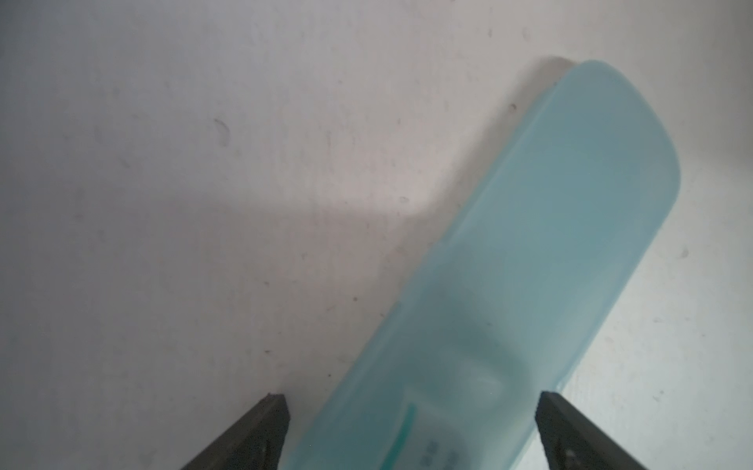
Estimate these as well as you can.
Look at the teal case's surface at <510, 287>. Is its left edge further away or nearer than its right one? Nearer.
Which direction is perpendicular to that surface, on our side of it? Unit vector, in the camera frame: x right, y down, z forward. [0.15, -0.02, -0.99]
